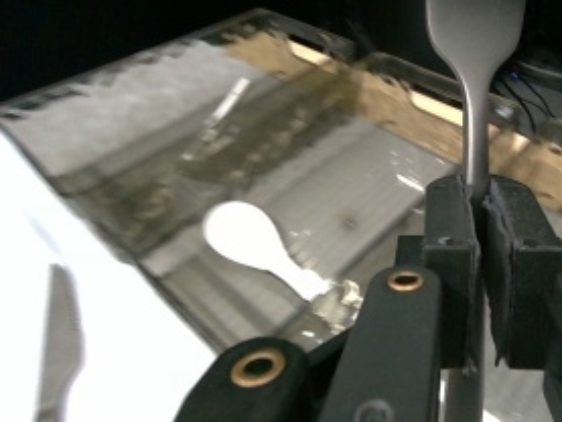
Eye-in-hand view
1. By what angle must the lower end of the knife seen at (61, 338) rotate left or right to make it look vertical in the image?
turn it 4 degrees right
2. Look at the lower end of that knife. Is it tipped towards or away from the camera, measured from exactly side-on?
towards
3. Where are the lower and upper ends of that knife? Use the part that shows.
(55, 420) and (65, 263)
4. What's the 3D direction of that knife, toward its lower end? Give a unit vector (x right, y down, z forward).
(0.27, 0.64, -0.72)
